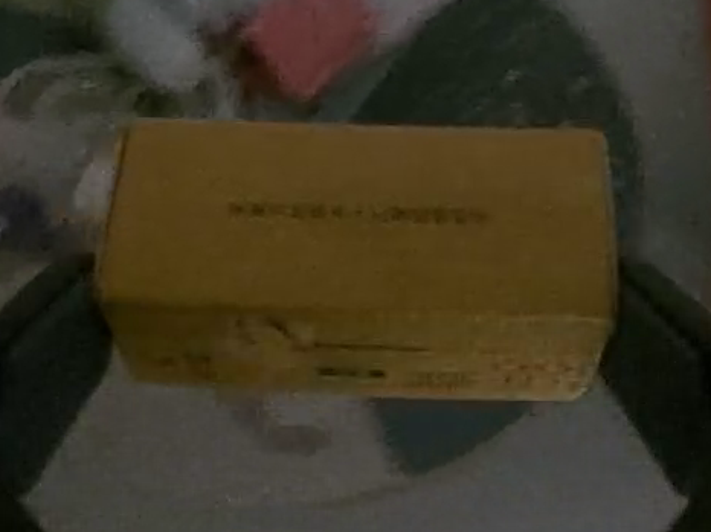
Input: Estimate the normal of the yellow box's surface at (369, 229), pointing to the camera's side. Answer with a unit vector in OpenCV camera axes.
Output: x=-0.01, y=-0.46, z=-0.89
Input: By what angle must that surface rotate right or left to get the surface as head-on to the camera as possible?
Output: 0 deg
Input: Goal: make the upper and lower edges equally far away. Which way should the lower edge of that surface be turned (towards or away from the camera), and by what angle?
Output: turn it away from the camera by 29 deg
